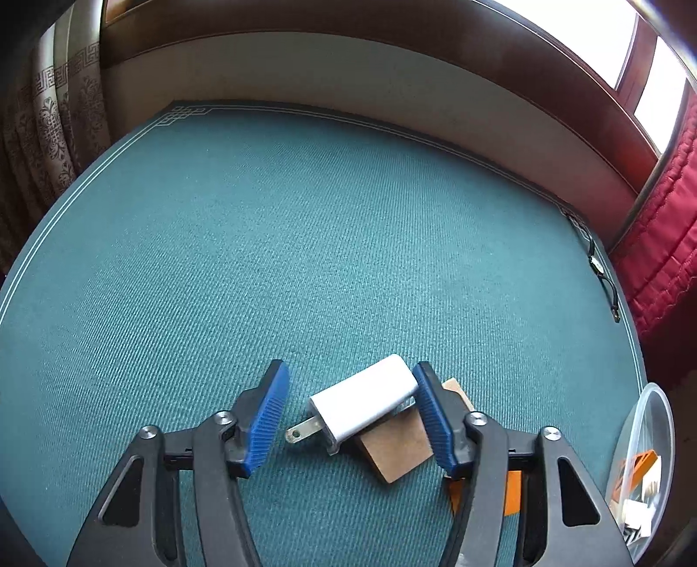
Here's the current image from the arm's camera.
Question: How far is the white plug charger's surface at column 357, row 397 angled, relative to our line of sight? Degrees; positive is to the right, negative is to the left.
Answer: 5

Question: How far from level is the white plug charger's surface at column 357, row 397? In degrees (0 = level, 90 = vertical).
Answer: 9 deg

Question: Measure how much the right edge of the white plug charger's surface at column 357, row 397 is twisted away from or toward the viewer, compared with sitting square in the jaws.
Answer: away by 3 deg

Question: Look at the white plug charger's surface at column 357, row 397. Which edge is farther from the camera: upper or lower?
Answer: upper

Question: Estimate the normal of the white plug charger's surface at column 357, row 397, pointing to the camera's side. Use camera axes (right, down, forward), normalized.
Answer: (0.06, -0.64, -0.77)

